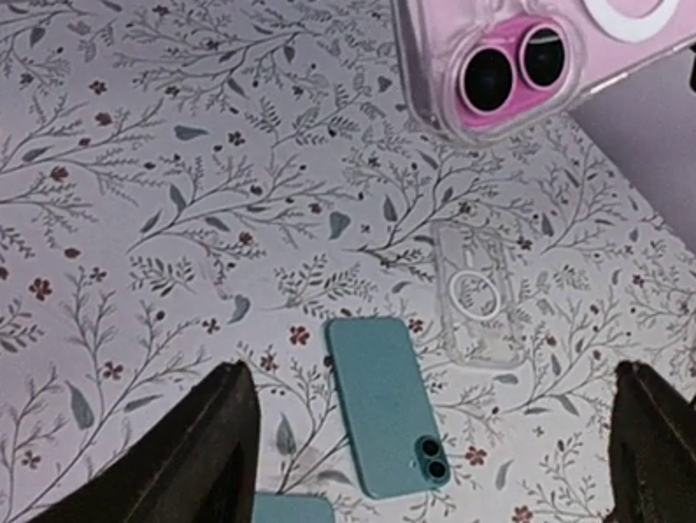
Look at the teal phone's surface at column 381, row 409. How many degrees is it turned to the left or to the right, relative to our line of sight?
to the right by 23°
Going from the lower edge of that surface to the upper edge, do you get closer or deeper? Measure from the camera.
deeper
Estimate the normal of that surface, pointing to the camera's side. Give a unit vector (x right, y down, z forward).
[0.34, -0.52, -0.79]
